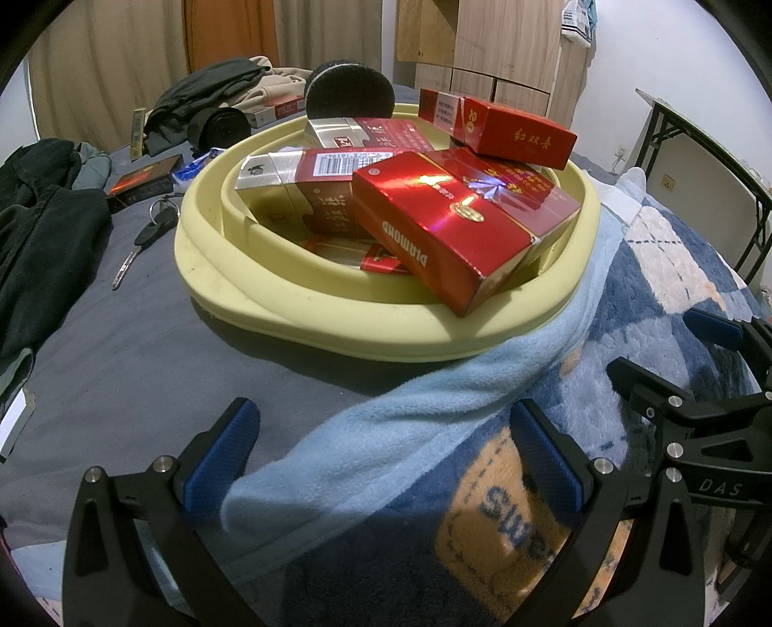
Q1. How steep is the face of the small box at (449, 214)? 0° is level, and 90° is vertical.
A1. 7 degrees

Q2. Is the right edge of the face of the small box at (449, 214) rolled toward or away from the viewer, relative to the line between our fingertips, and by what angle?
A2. 1 degree away

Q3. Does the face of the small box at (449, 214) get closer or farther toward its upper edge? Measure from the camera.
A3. farther

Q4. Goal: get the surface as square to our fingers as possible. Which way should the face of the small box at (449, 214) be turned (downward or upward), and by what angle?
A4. turn it 42 degrees down

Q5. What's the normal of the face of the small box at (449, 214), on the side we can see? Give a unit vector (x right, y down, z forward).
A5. [0.05, -0.46, -0.88]

